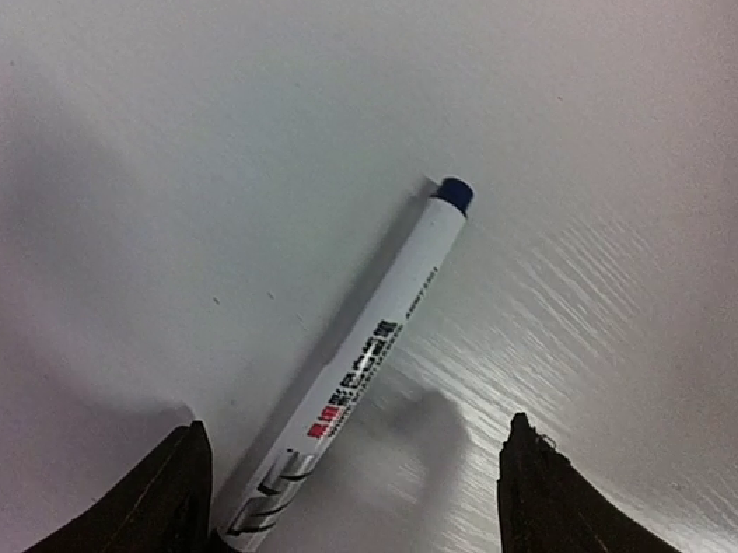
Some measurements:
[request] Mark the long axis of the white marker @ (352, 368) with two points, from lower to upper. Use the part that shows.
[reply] (231, 548) and (464, 183)
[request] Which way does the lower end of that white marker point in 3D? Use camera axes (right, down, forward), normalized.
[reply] (-0.52, 0.84, -0.16)
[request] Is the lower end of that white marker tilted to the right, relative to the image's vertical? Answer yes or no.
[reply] no
